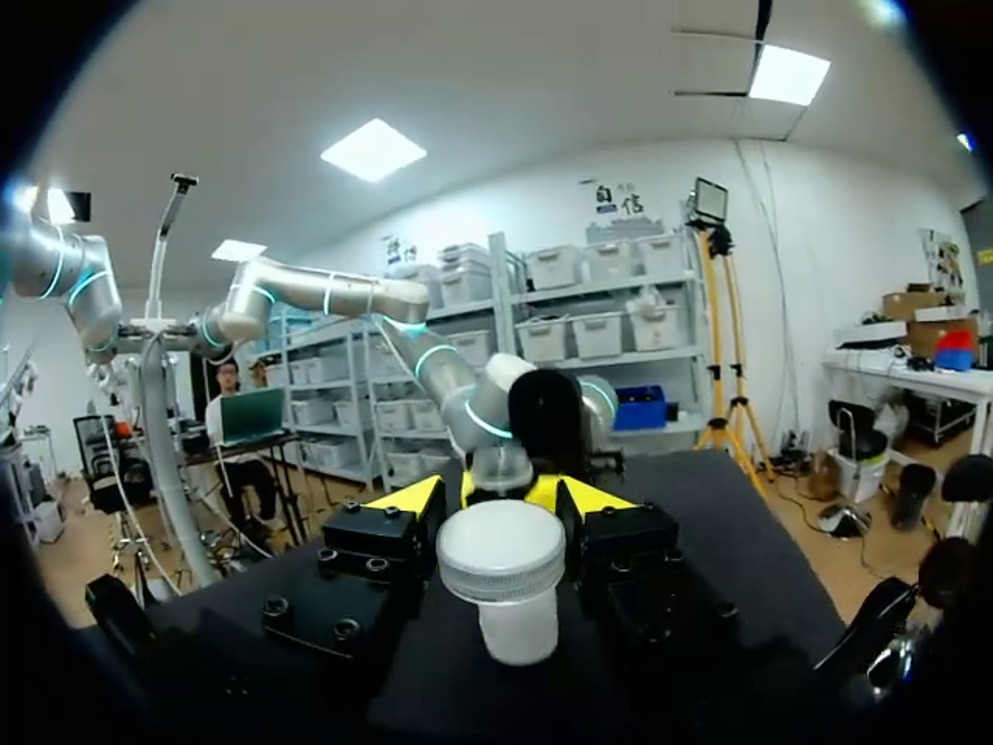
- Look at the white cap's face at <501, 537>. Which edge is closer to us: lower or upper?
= lower
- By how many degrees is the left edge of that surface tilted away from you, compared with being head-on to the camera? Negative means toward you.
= 4
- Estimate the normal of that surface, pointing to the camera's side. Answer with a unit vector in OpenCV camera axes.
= [-0.06, -0.96, -0.28]
